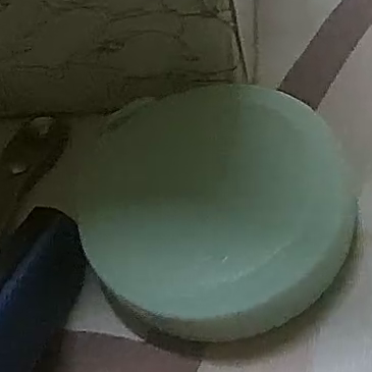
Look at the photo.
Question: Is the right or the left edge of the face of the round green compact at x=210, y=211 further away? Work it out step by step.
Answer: Normal (right, down, forward): x=-0.25, y=-0.54, z=-0.81
Result: Left

